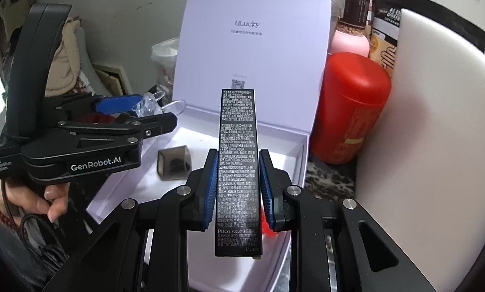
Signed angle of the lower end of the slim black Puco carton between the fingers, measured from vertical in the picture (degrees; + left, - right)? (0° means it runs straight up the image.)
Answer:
1
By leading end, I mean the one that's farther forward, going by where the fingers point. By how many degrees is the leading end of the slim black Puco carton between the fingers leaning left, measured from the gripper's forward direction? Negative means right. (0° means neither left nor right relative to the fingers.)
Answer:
-1
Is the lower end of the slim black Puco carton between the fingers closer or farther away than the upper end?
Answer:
closer
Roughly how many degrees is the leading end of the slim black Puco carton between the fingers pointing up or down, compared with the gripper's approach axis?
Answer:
36° up
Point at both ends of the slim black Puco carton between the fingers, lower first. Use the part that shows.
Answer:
(237, 257) and (239, 88)
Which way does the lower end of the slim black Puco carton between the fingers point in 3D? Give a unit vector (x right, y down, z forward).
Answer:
x=0.00, y=0.89, z=-0.45
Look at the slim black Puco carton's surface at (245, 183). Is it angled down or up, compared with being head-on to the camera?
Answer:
up
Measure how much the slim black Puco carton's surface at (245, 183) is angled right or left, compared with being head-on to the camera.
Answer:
0°
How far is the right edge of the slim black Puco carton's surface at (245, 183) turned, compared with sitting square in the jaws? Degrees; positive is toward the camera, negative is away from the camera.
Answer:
2
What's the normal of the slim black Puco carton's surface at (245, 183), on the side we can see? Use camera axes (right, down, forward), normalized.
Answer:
x=-0.02, y=-0.44, z=-0.90
